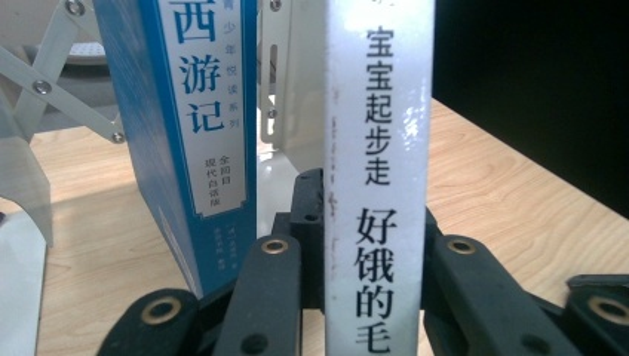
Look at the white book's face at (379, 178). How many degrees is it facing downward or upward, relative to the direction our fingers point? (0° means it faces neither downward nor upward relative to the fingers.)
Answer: 7 degrees up
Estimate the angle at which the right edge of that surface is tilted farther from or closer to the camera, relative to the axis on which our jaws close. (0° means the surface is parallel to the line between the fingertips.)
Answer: 1 degree closer
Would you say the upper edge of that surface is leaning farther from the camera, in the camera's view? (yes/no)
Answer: No
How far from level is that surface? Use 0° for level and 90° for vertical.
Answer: 59 degrees
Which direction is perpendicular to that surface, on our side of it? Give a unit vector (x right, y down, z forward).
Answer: x=-0.02, y=0.18, z=-0.98
